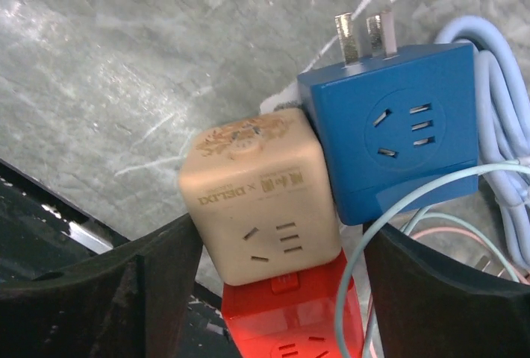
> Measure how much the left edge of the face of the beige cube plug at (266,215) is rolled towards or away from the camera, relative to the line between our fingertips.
8° towards the camera.
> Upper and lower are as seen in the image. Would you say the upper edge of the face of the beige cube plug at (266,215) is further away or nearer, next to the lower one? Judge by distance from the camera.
Nearer.
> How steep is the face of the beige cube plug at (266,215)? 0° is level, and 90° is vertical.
7°.
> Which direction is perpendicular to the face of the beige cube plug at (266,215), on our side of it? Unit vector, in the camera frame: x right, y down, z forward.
(0.05, 0.46, -0.89)
